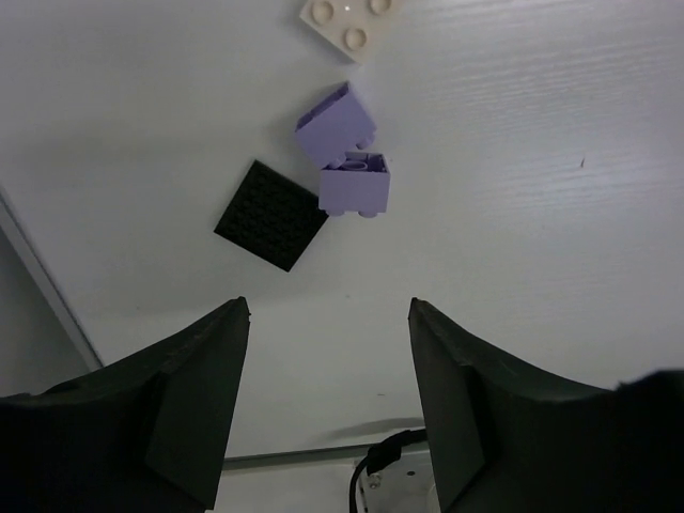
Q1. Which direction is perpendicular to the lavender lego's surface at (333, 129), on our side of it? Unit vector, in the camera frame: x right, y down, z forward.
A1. [-0.02, 0.47, -0.88]

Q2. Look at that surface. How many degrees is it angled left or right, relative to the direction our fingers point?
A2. left by 1 degree

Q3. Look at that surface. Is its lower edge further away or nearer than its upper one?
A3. further away

